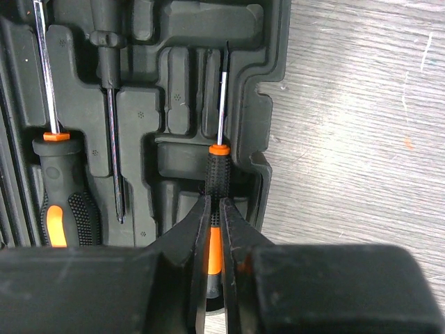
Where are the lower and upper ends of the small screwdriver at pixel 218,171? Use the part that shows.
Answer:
212,298 and 225,44
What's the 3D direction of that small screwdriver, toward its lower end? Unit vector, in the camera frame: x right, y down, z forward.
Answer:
(-0.05, 0.98, 0.18)
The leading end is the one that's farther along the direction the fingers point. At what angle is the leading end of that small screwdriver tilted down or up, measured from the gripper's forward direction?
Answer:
up by 51°
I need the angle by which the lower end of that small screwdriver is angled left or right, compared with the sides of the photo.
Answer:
left by 3°
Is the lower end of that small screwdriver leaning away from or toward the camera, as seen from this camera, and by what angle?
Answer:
away from the camera by 14°
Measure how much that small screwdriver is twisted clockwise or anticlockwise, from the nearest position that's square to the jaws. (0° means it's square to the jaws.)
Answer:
clockwise by 4°
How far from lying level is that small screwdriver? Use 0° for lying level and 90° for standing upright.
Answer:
9°
